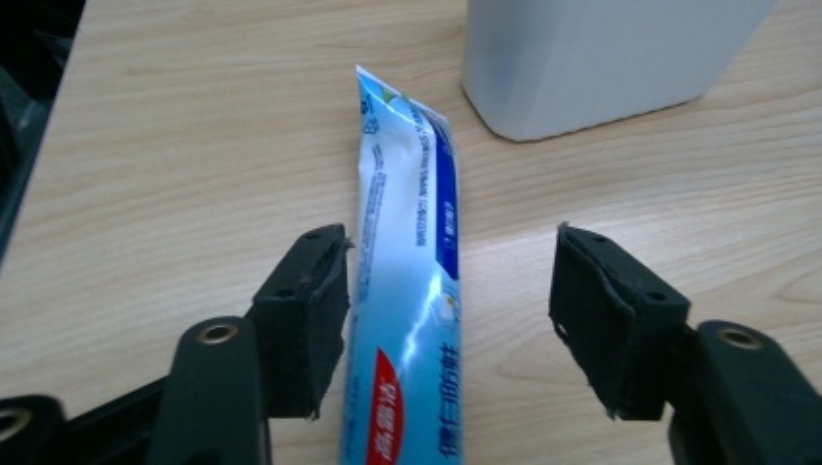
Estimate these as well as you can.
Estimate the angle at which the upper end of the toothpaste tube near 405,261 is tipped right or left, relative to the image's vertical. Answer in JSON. {"direction": "none", "degrees": 0}
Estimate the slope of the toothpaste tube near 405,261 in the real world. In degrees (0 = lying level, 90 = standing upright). 2°
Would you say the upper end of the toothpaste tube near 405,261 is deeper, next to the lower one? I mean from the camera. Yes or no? yes
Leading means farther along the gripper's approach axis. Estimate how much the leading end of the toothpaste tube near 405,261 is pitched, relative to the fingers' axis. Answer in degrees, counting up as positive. 38
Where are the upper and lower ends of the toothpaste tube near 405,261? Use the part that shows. 406,69 and 404,464
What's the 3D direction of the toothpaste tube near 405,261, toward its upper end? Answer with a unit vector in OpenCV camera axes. x=0.00, y=-0.82, z=0.57
